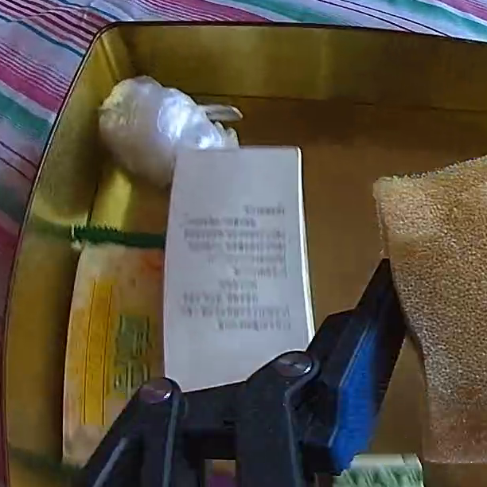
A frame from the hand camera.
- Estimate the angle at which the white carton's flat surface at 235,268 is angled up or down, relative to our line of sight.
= 20° up
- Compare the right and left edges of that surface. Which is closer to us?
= right
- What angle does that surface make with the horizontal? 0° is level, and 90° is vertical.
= 2°
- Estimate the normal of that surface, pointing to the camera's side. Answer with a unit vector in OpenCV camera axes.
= x=-0.14, y=-0.38, z=-0.91
